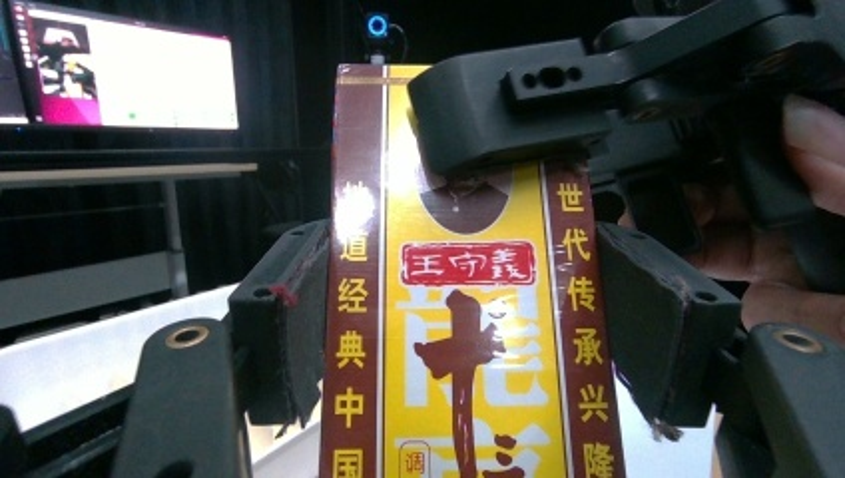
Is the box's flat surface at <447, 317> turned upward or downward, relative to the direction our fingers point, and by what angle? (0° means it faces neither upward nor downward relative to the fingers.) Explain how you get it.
Normal (right, down, forward): x=0.02, y=-0.28, z=-0.96
Fingers: x=0.00, y=-0.30, z=0.95
Result: 34 deg up.

